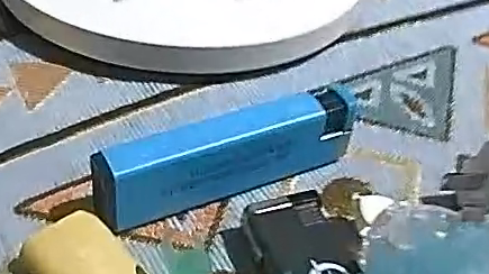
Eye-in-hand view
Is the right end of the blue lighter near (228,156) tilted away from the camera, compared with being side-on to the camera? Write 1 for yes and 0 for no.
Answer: 1
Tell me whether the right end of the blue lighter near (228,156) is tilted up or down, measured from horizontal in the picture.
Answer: up
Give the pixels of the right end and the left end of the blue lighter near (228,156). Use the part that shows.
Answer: (362,112) and (94,200)
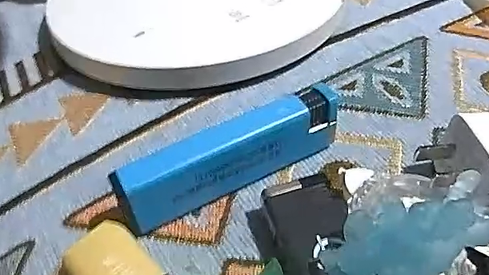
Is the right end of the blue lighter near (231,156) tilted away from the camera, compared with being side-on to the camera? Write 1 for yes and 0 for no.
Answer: 1
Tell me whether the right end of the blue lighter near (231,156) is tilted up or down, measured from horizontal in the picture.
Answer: up
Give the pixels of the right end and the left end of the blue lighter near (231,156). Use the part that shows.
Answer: (341,106) and (121,208)
